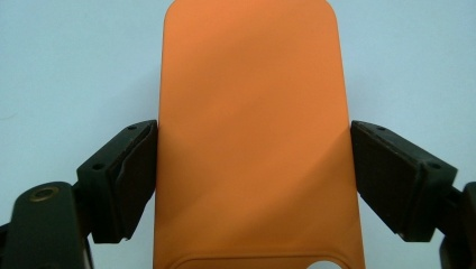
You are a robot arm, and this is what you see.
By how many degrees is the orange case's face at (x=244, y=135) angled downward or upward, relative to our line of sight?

10 deg upward

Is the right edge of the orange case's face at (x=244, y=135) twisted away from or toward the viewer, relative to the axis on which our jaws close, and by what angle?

2 deg away from the viewer

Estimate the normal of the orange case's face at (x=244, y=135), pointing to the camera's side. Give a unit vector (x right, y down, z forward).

(0.03, -0.18, -0.98)

